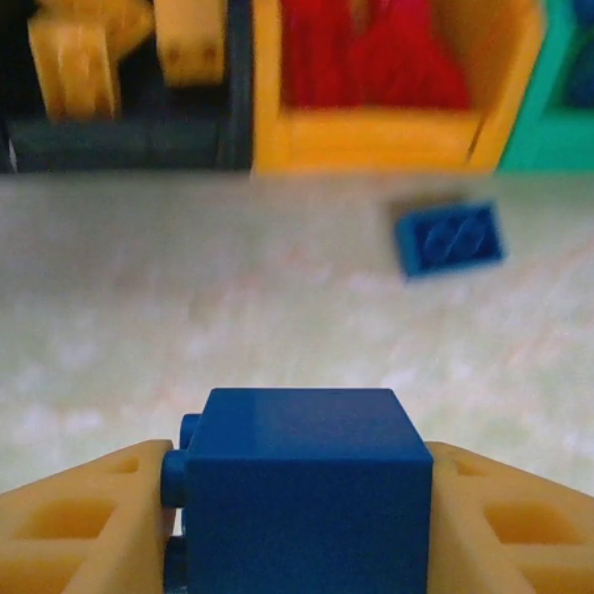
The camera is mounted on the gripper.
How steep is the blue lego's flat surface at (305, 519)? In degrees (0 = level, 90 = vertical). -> 18 deg.
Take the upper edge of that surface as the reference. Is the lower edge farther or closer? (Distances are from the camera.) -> Farther.
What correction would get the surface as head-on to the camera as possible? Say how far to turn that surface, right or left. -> Turn it 4 deg left.
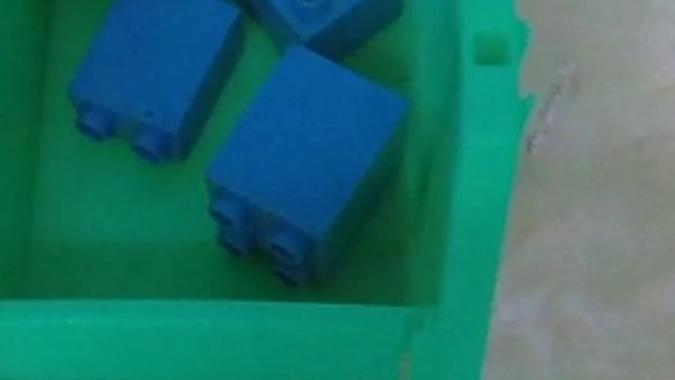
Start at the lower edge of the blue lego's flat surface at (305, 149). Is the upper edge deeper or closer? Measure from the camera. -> Deeper.
